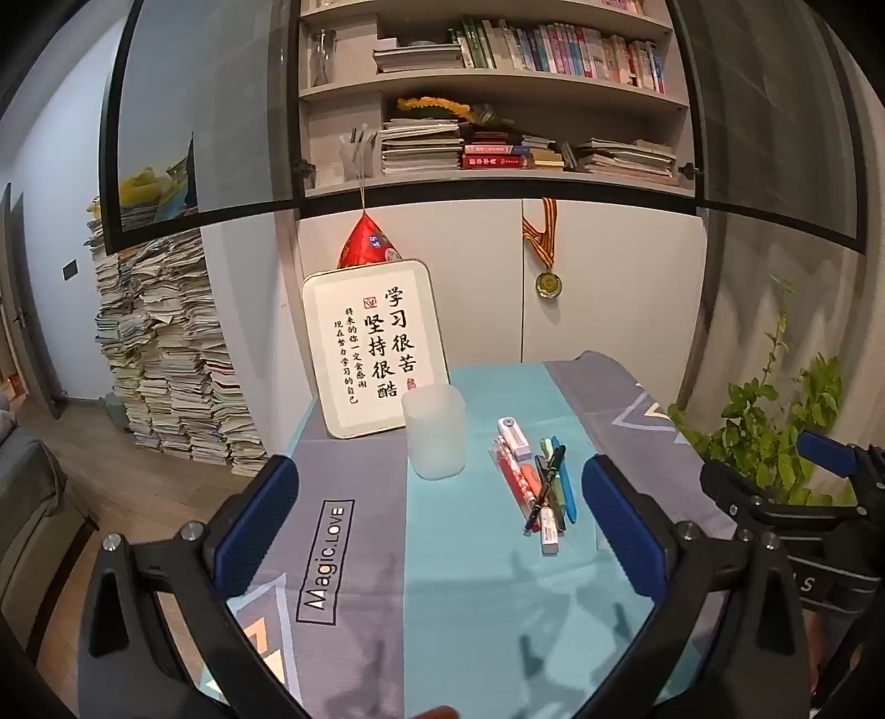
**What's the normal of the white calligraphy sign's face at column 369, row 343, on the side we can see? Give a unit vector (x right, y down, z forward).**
(0.24, -0.01, -0.97)

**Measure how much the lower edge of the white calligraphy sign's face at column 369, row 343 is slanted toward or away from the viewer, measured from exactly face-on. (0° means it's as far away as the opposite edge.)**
toward the viewer by 3 degrees

